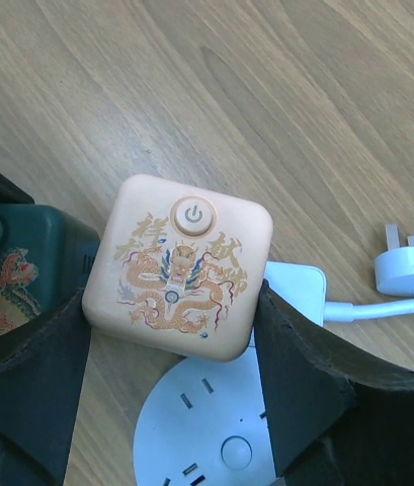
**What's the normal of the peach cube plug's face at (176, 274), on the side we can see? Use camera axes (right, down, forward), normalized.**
[0.08, -0.26, -0.96]

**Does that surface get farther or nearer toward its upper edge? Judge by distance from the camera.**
farther

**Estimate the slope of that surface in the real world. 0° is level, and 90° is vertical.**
9°

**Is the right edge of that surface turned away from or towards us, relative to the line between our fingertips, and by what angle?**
2° away from us

